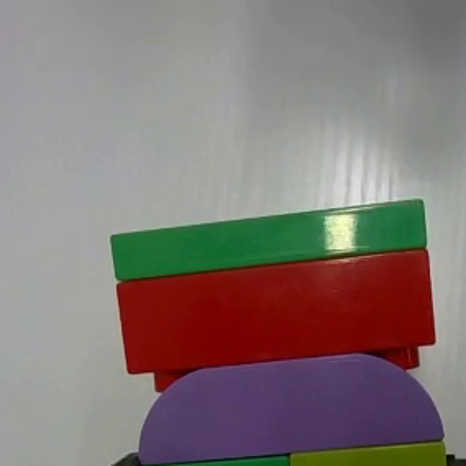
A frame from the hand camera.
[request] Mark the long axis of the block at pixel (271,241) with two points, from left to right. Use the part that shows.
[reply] (112,258) and (425,225)
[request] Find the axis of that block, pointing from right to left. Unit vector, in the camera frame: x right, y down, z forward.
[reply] x=-0.98, y=0.12, z=0.16
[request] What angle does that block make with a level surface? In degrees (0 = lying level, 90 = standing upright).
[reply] 2°
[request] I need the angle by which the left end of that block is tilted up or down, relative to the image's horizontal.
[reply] 6° down
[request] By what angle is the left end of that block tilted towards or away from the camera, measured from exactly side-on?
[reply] 7° away
